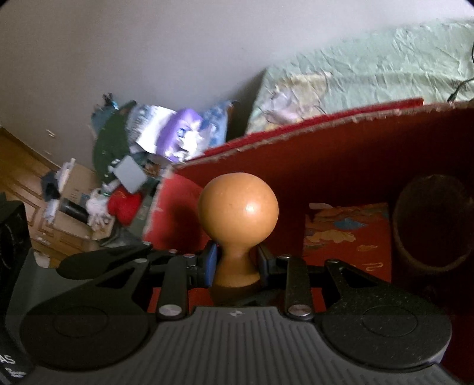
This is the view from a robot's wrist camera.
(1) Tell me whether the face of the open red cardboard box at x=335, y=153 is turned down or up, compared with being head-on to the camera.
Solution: down
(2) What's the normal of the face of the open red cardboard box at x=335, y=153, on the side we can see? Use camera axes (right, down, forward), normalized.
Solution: (-0.25, 0.86, -0.45)
